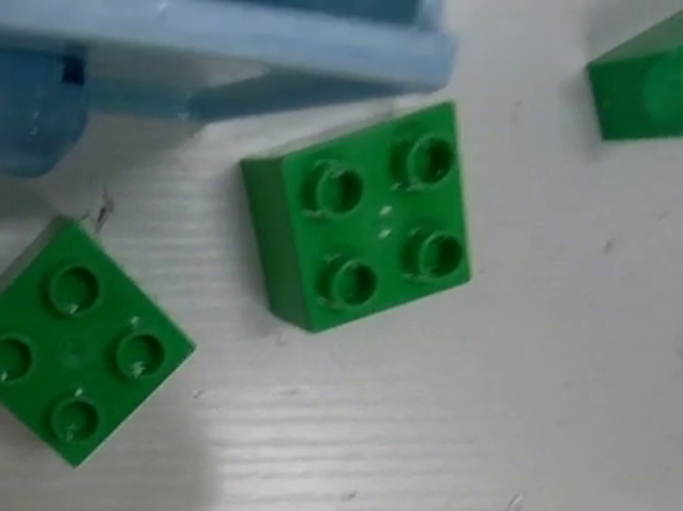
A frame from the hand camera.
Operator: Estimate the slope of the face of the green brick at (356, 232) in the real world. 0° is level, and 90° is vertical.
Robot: 2 degrees.
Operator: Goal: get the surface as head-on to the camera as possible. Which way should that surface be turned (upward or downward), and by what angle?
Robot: Turn it 6 degrees upward.
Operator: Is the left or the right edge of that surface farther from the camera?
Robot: The right edge.
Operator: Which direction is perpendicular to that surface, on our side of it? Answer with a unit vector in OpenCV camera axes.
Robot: (0.40, 0.12, -0.91)
